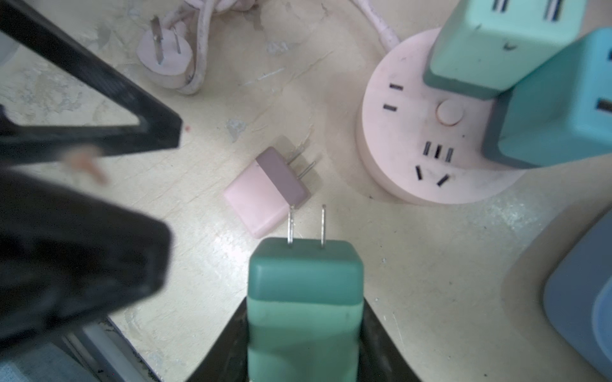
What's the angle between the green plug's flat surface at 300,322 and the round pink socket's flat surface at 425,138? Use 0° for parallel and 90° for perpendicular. 9°.
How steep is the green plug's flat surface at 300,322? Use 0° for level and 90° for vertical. 9°.
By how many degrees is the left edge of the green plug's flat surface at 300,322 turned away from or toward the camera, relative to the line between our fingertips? 2° away.
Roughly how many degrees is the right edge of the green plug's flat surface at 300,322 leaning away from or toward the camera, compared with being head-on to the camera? 2° toward.
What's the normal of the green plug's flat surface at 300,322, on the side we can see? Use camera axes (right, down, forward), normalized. [0.00, 0.04, -1.00]
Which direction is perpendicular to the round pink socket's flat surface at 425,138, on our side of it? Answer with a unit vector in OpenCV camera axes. [-0.11, -0.06, -0.99]
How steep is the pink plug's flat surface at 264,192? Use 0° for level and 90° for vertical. 2°.
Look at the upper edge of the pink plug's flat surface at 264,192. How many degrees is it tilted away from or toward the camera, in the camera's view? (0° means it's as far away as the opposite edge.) 2° away.
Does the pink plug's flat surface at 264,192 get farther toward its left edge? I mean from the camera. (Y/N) Y
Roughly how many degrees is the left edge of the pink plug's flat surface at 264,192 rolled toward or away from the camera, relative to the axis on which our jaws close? 9° away.
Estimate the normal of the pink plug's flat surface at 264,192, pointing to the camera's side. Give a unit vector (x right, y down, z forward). [-0.13, -0.05, -0.99]
